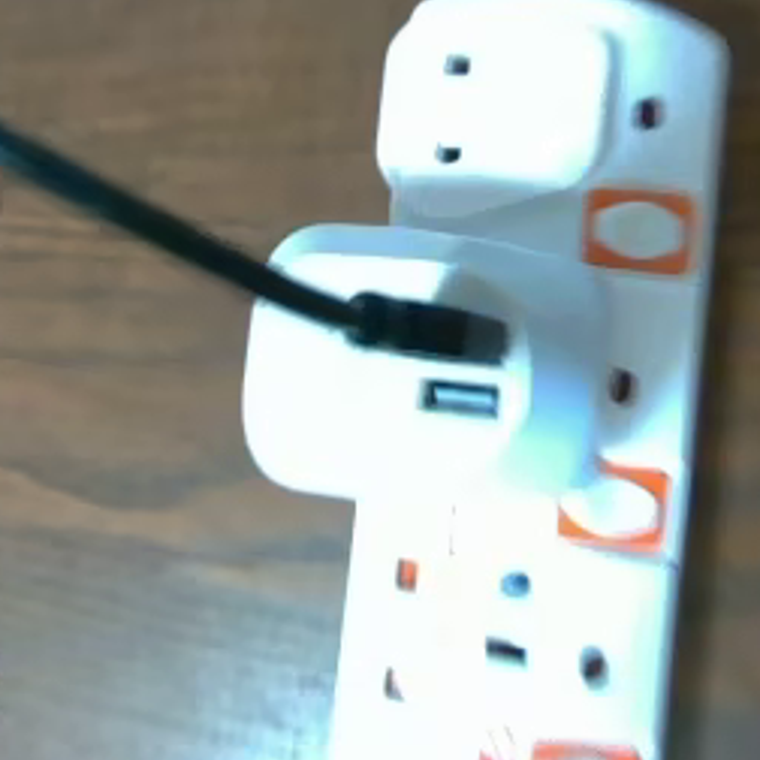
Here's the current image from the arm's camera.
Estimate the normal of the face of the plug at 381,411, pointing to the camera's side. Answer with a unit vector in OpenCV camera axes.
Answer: (-0.35, 0.09, -0.93)
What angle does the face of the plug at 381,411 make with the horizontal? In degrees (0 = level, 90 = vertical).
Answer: 7°
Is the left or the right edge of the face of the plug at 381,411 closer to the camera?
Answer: right
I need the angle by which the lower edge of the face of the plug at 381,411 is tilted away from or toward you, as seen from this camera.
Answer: 8° away
